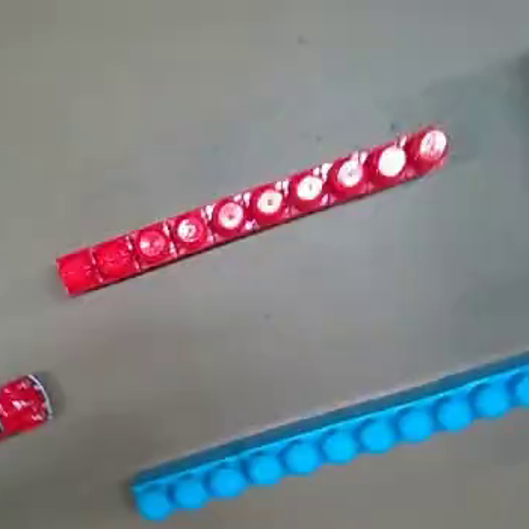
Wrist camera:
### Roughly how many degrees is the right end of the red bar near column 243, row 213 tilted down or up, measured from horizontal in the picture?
20° up

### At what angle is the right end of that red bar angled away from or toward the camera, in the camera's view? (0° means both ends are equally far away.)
7° away from the camera

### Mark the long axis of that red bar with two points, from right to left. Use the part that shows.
column 448, row 140 and column 61, row 279

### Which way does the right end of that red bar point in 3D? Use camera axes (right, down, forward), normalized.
(0.94, -0.32, 0.11)

